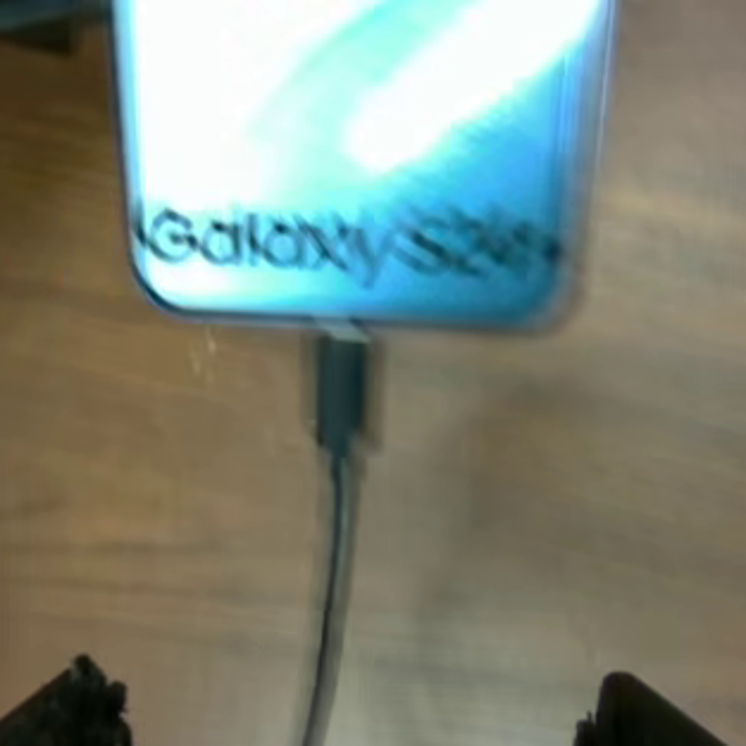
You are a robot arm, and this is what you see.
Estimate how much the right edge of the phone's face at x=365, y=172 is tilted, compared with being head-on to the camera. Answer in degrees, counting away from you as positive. -10
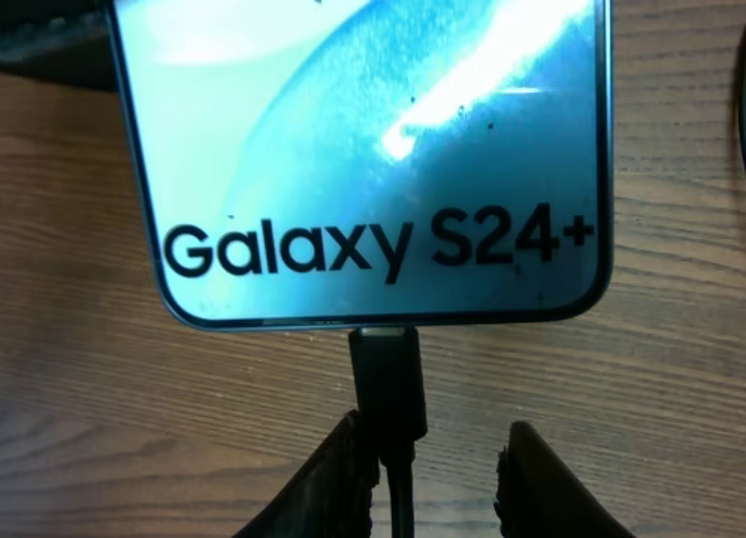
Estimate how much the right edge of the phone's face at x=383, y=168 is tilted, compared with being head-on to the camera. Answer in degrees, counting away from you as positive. -12
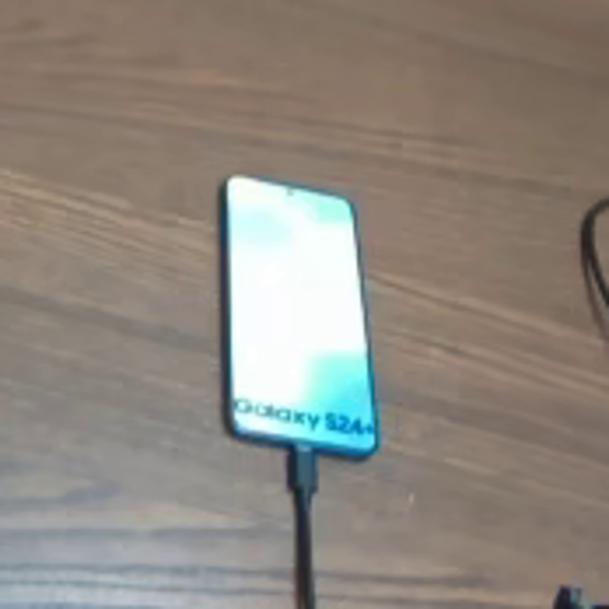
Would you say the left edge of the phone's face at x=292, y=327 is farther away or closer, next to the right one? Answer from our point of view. Closer.
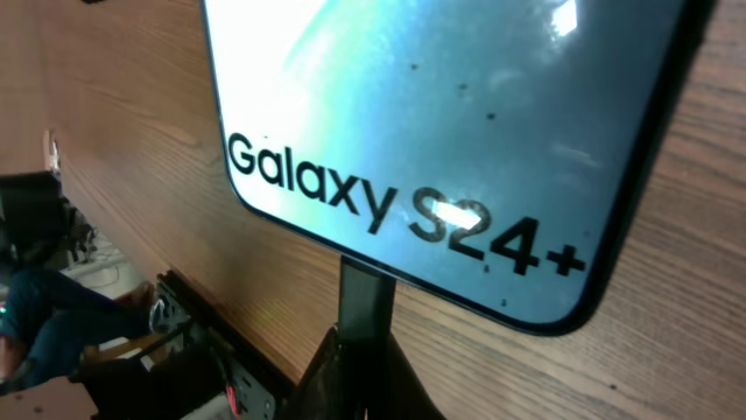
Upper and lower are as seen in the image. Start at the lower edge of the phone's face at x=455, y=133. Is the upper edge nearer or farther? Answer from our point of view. Nearer.
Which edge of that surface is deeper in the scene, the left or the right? Left.
